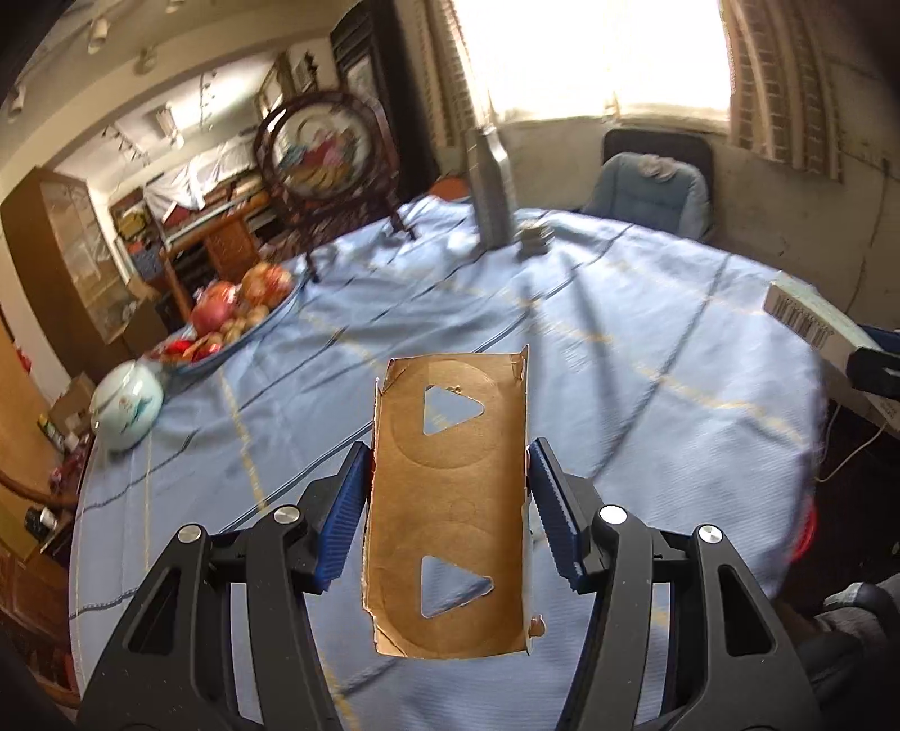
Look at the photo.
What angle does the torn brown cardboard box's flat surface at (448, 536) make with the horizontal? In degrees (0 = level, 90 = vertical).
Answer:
21 degrees
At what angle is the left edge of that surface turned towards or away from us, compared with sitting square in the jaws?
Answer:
4 degrees away from us
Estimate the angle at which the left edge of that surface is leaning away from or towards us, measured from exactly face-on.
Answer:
4 degrees away from us
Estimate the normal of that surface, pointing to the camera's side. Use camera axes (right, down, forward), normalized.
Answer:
(-0.06, -0.53, -0.84)
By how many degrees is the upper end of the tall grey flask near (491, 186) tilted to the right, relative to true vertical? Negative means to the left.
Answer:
3
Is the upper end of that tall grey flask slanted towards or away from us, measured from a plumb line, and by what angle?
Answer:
7 degrees away from us
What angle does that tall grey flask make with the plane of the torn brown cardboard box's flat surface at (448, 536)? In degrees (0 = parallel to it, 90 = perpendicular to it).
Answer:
64 degrees
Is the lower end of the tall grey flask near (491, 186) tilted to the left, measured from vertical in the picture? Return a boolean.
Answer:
False
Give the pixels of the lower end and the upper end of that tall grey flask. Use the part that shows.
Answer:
(500, 248) and (480, 125)
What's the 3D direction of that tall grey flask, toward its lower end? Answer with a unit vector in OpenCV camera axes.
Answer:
(0.17, 0.83, 0.52)
